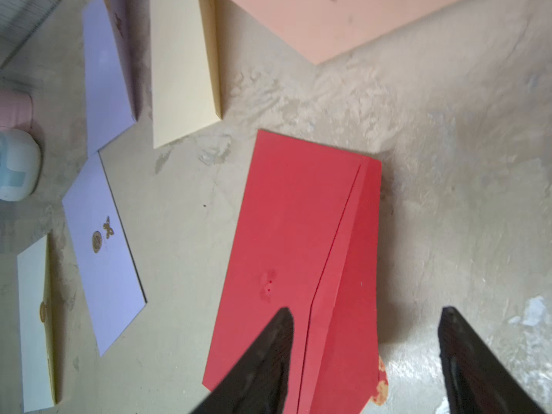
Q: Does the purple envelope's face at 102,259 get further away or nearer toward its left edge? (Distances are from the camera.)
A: Further away.
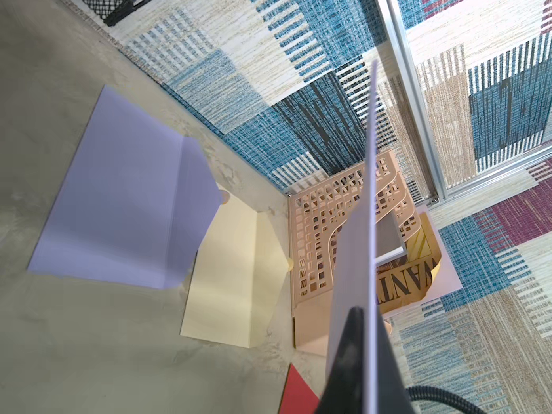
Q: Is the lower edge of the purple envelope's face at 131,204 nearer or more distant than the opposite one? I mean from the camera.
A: Nearer.
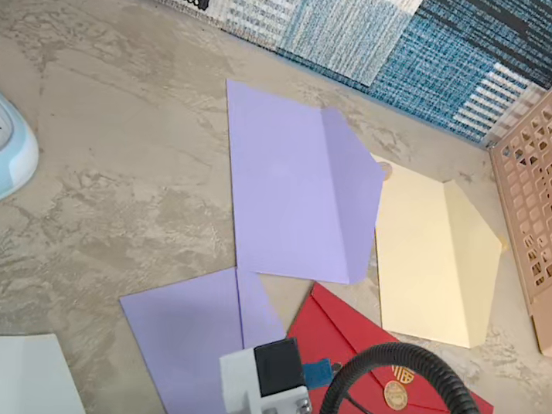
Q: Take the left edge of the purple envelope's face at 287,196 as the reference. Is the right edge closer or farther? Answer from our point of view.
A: Farther.
